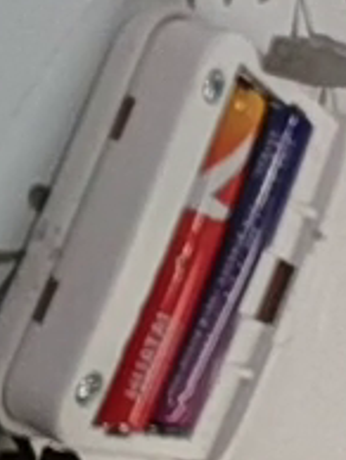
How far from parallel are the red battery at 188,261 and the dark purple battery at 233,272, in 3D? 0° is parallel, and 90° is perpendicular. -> 2°.
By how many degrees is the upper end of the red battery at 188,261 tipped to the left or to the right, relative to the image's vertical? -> 22° right.
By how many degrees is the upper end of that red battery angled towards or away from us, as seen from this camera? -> 3° away.
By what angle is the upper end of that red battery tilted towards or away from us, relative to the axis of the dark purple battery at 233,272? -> 2° away.
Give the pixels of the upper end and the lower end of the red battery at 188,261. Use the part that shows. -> 254,88 and 114,432
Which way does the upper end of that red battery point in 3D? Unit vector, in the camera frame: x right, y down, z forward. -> x=0.37, y=-0.93, z=0.07
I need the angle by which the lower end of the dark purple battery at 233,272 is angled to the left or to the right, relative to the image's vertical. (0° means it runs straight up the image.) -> 21° left.
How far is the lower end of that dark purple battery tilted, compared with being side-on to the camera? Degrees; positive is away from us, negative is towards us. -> -1
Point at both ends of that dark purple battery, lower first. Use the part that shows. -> 166,433 and 293,108
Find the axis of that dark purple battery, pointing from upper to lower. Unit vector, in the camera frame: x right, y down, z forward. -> x=-0.36, y=0.93, z=-0.03
